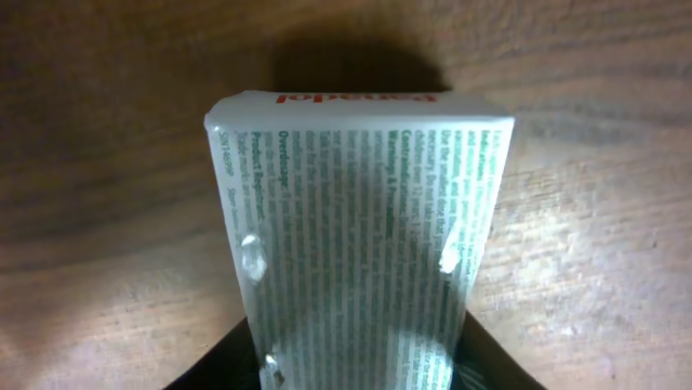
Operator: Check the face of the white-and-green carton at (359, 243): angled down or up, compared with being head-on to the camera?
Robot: Down.
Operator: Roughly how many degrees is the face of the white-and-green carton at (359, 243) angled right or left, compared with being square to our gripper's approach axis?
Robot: 1 degree right.
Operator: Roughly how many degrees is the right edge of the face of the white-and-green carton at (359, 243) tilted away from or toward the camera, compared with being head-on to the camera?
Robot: 3 degrees away.
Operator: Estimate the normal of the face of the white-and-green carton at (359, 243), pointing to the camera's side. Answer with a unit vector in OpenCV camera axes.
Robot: x=0.01, y=0.40, z=-0.92
